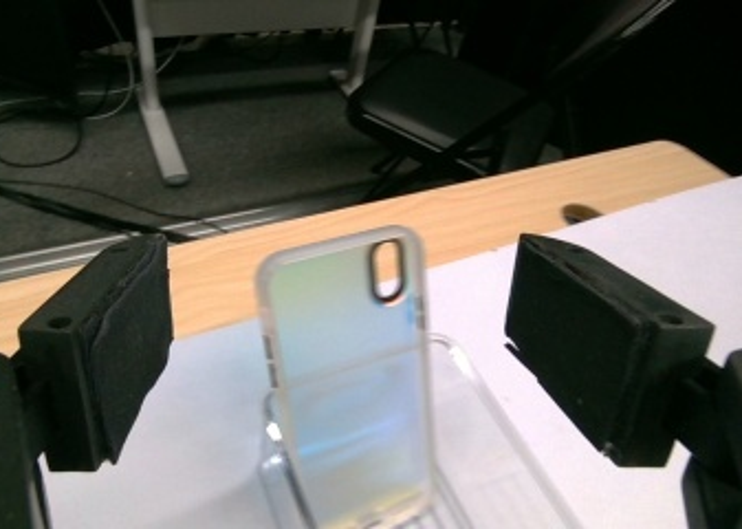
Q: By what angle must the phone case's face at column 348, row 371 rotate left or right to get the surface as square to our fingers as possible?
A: Turn it 23° left.
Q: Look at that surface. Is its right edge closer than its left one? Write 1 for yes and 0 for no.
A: 0
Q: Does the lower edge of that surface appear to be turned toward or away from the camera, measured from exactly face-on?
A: Away.
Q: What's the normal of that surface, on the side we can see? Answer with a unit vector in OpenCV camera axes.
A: (0.49, 0.26, -0.83)
